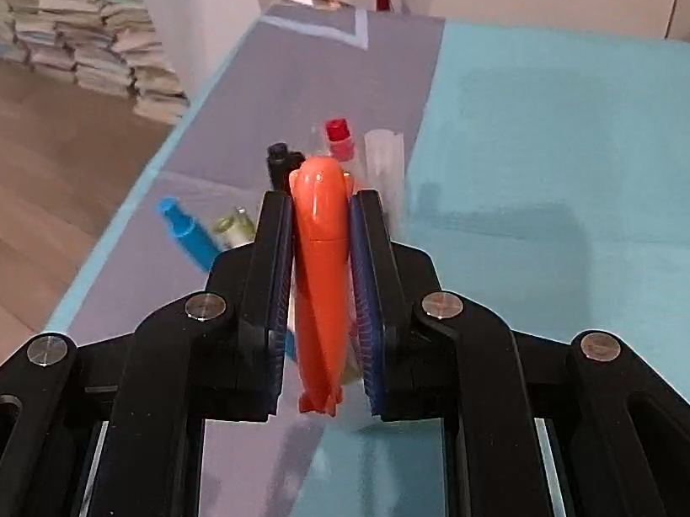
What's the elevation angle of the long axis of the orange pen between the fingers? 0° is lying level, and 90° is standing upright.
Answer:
41 degrees
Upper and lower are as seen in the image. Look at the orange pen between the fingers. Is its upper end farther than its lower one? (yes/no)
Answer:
no
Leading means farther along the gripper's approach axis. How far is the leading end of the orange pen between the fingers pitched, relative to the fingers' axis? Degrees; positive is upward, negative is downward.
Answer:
70
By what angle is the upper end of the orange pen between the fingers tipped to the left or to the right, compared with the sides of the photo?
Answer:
0 degrees
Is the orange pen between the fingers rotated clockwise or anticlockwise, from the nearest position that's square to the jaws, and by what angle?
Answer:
1 degree anticlockwise
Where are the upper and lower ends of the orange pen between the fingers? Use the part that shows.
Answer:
(321,157) and (323,414)
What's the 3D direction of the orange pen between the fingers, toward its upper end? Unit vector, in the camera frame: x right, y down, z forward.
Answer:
[0.00, -0.97, -0.26]
